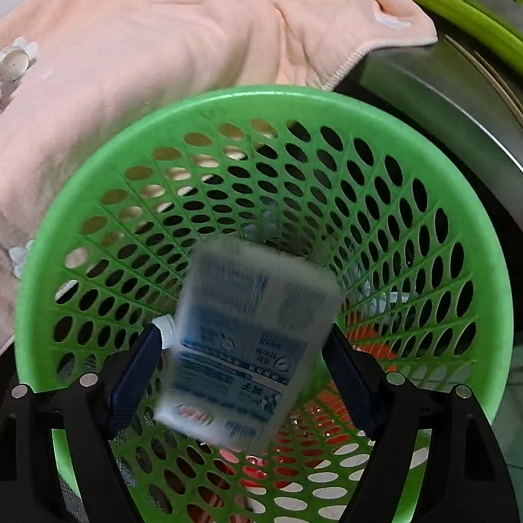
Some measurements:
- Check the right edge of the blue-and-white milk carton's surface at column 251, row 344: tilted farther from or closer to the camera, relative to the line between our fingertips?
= Closer.
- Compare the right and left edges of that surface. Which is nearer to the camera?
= Right.
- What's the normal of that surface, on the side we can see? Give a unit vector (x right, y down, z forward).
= (-0.16, -0.12, -0.98)
